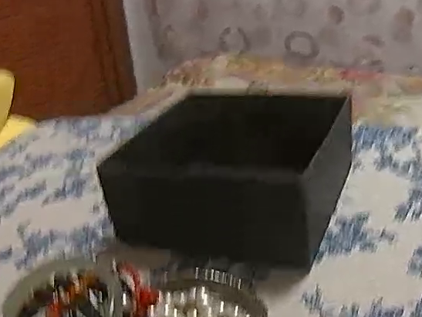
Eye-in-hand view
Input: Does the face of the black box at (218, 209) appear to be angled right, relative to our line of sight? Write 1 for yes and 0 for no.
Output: 0
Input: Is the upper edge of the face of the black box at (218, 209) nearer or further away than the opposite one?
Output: Nearer.
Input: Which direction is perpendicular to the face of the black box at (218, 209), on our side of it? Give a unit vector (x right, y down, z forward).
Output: (-0.42, 0.47, -0.78)
